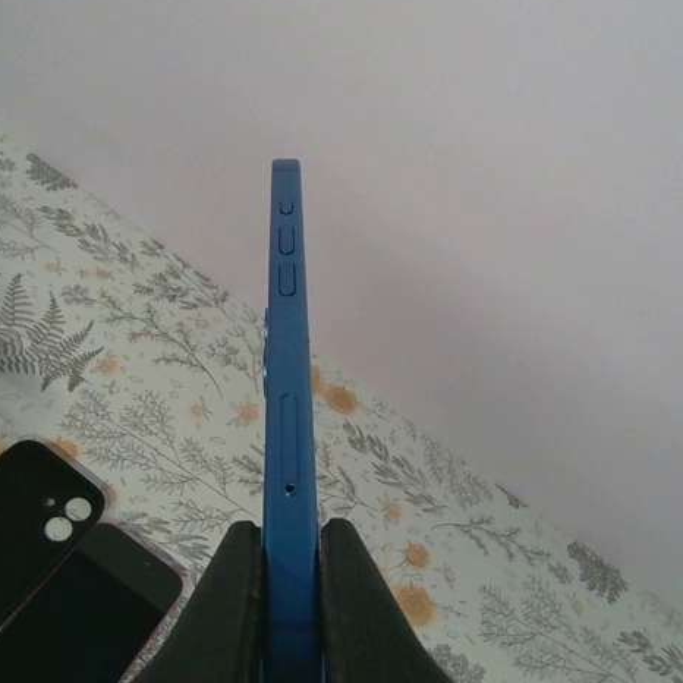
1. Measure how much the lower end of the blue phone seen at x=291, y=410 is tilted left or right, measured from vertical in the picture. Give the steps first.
Ends: lower x=294, y=682; upper x=288, y=160
Result: 1° right
